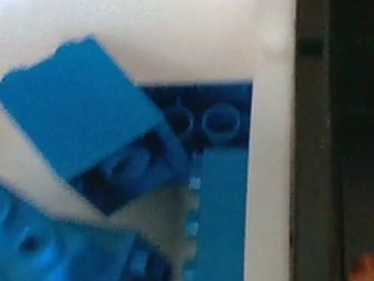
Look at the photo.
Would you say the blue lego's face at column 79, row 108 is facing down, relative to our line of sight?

No

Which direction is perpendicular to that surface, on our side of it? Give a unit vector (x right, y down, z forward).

[-0.23, -0.45, -0.86]

